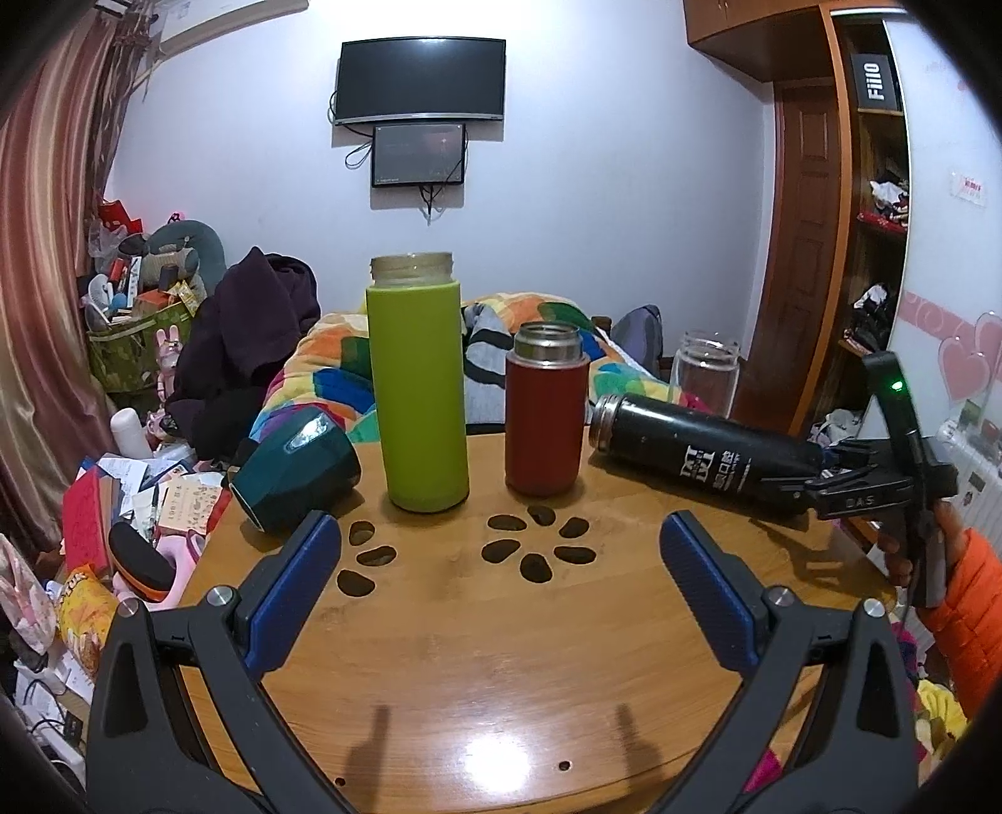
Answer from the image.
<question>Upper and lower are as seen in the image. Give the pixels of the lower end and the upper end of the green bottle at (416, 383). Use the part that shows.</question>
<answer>(431, 512) and (407, 254)</answer>
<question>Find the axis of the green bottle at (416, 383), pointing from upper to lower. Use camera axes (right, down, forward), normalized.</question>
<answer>x=0.01, y=0.91, z=0.40</answer>
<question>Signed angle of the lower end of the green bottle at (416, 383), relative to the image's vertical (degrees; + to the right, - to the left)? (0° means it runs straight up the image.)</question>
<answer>5</answer>
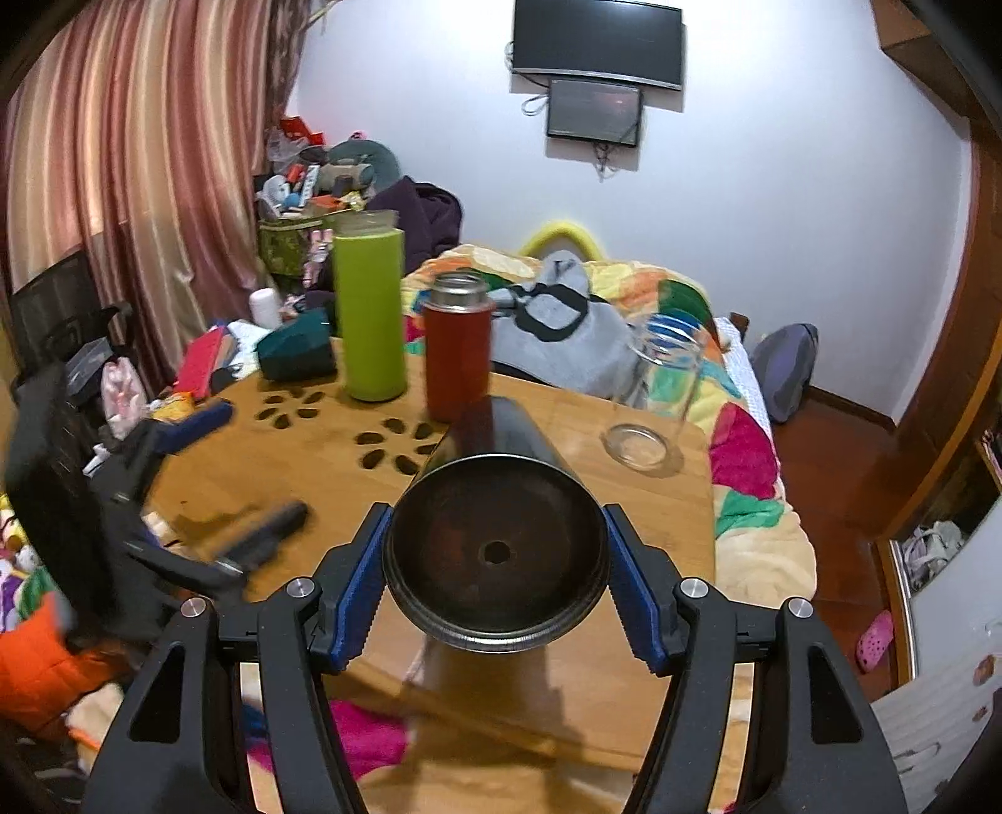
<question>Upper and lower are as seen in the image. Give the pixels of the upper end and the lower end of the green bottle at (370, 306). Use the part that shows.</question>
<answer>(367, 211) and (379, 401)</answer>
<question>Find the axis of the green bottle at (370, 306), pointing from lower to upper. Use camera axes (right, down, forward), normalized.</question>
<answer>x=0.06, y=-0.85, z=-0.52</answer>
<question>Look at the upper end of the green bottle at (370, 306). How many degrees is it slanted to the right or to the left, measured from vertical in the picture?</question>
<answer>Left by 4 deg</answer>
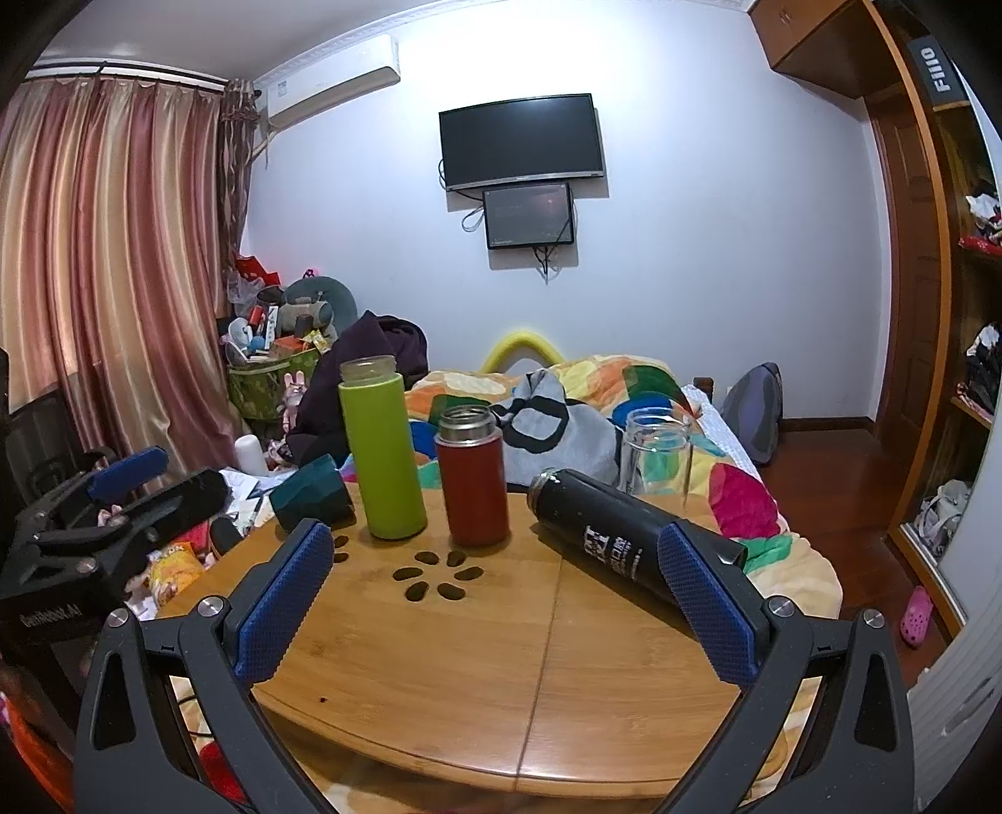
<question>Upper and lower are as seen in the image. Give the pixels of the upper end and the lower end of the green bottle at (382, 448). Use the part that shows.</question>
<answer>(368, 357) and (400, 538)</answer>
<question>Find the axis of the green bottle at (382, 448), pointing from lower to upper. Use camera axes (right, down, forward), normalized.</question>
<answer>x=-0.07, y=-0.96, z=-0.26</answer>
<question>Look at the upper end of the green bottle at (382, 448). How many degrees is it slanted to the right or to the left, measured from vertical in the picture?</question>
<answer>Left by 10 deg</answer>
